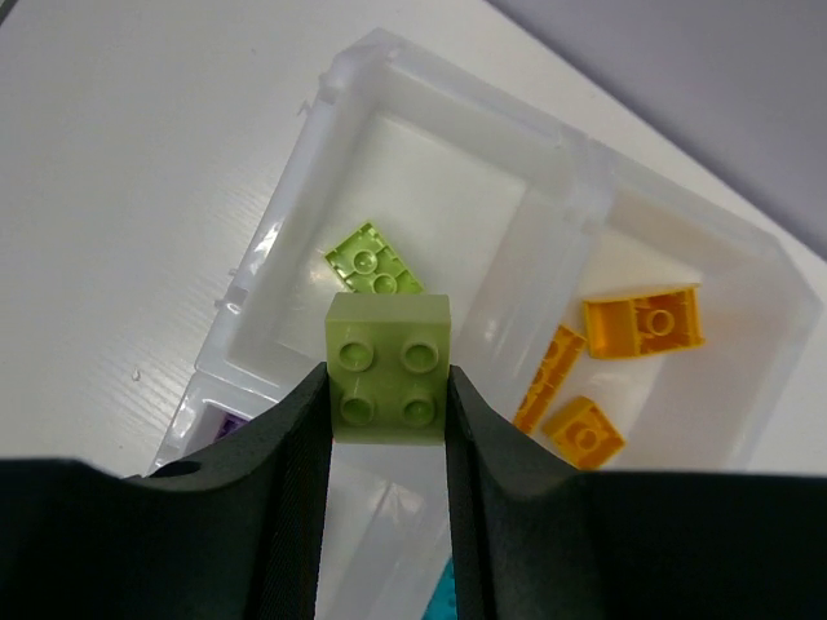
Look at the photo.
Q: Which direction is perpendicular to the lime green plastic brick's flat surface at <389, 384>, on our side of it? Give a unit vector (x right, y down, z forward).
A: (0.03, 0.29, -0.96)
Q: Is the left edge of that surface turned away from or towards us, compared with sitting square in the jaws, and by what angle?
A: 2 degrees towards
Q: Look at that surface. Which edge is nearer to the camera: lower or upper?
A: upper
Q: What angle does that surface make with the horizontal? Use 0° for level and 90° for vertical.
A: 14 degrees
